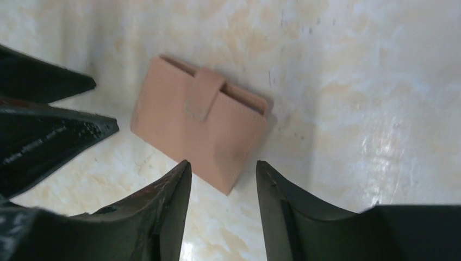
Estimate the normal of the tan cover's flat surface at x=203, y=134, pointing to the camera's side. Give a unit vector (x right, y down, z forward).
x=-0.42, y=0.14, z=-0.90
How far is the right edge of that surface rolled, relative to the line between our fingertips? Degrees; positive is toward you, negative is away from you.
25
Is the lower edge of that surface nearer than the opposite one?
No
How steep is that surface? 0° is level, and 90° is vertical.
5°
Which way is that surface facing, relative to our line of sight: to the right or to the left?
Left
